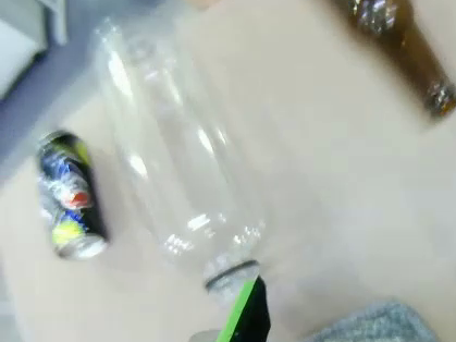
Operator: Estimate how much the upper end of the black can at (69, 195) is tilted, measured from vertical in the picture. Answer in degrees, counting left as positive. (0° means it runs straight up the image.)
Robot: 12
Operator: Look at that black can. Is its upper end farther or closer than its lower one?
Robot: farther
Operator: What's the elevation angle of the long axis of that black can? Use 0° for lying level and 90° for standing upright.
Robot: 2 deg
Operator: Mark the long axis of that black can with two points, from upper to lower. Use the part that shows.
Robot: (57, 131) and (84, 258)
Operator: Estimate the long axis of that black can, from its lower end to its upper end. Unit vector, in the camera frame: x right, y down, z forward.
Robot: (-0.33, -0.89, 0.31)
